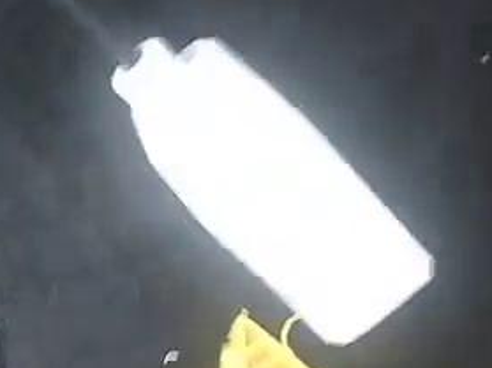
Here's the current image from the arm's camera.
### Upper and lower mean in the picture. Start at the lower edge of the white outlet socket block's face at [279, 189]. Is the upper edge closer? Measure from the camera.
Yep.

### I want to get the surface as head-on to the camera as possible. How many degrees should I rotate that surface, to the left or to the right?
Turn it 13° to the left.

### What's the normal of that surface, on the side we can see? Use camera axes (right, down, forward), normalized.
[0.18, 0.35, -0.92]

